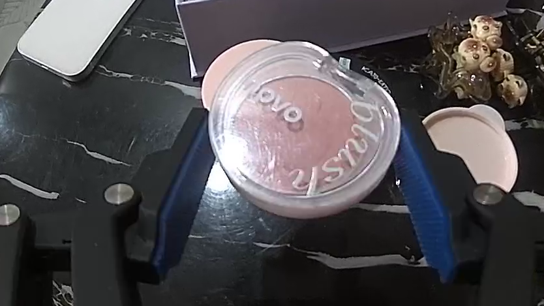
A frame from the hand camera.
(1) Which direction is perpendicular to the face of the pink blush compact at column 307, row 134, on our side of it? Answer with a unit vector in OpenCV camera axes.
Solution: (-0.05, -0.39, -0.92)
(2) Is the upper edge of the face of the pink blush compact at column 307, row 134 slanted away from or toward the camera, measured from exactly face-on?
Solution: Away.
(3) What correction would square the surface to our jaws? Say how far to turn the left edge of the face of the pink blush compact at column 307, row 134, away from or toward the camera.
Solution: 0°.
